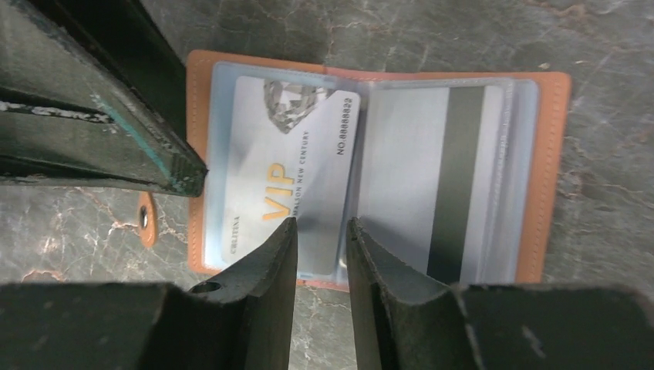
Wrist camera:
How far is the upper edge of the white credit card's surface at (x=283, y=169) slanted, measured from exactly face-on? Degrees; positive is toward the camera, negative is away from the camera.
7
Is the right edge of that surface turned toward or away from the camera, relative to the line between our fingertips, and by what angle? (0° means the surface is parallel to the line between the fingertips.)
2 degrees toward the camera
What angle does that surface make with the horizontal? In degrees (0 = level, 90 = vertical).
17 degrees
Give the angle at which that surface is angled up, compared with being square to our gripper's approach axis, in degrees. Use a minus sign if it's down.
41
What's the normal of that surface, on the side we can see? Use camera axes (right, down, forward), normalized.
x=-0.02, y=0.17, z=-0.99
